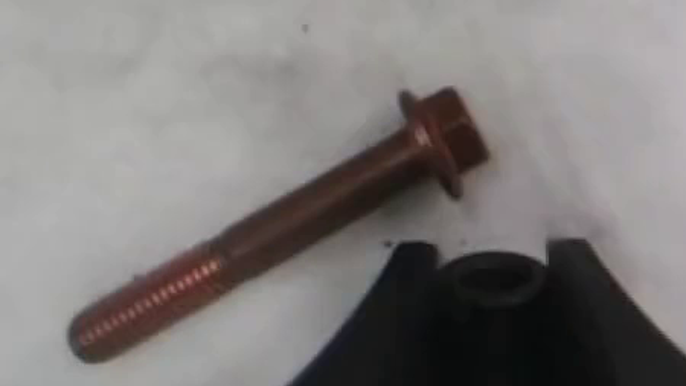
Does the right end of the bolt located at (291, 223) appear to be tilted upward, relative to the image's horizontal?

yes

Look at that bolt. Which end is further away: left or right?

the left end

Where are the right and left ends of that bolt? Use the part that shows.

(472, 118) and (72, 349)

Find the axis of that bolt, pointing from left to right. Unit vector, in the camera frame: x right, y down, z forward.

(0.85, -0.49, -0.18)

